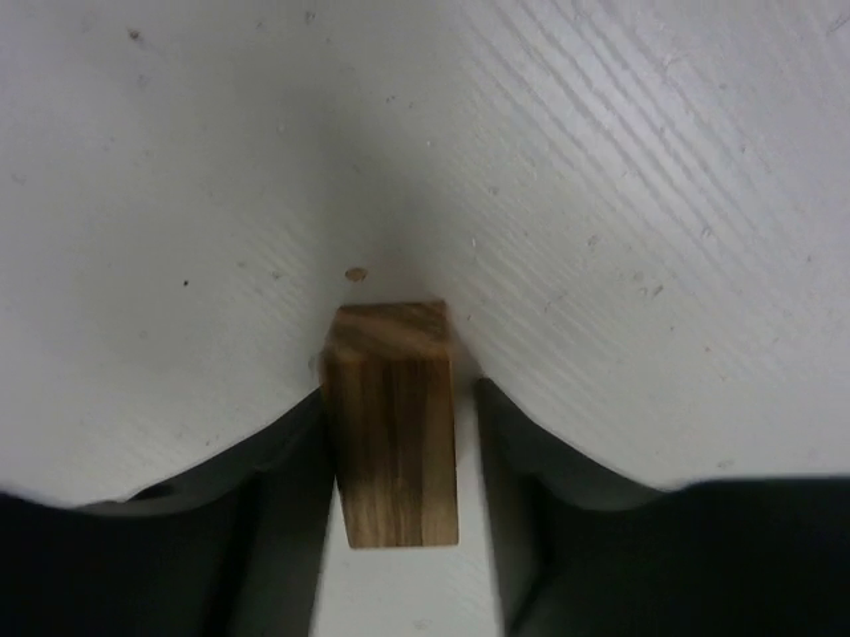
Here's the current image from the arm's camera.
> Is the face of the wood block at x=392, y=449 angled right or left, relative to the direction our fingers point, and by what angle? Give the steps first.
Normal (right, down, forward): (0.01, 0.43, -0.90)
Fingers: (0.00, -0.76, 0.65)
Result: Right by 1°.
